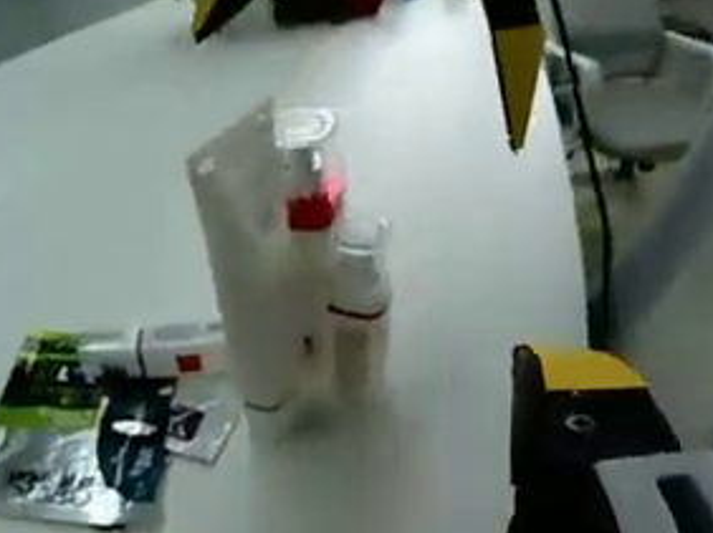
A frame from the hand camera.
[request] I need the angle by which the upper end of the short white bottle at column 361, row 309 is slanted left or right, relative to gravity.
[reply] 1° left
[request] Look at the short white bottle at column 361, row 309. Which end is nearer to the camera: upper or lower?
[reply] Upper
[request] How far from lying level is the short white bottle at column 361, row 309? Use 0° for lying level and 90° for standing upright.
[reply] 89°
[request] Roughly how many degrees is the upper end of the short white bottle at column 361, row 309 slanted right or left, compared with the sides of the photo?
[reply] 0°
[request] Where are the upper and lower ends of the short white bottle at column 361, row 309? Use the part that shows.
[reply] column 360, row 215 and column 360, row 403
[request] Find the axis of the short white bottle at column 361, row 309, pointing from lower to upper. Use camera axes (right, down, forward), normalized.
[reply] (-0.03, -0.79, -0.61)
